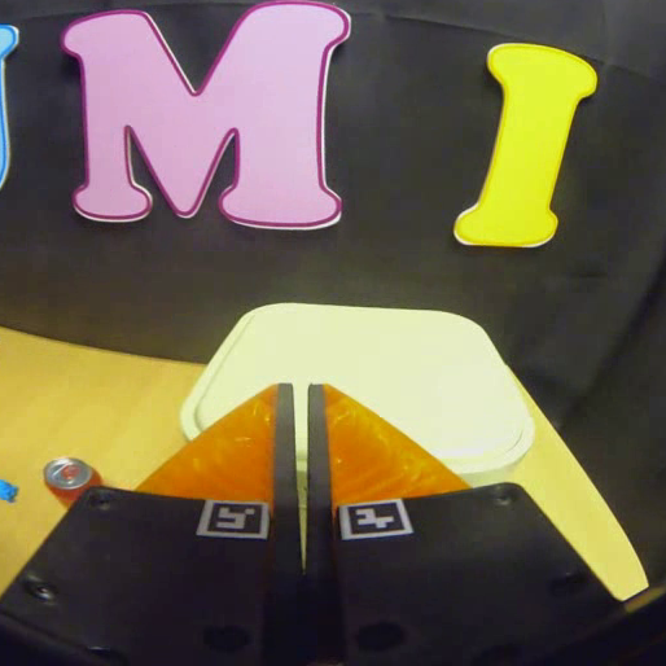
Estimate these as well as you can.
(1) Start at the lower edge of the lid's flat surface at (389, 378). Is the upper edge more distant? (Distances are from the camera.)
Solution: Yes
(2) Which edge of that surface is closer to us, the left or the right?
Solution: Left
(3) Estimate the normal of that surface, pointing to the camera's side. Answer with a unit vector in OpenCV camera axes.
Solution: [0.07, -0.86, -0.51]
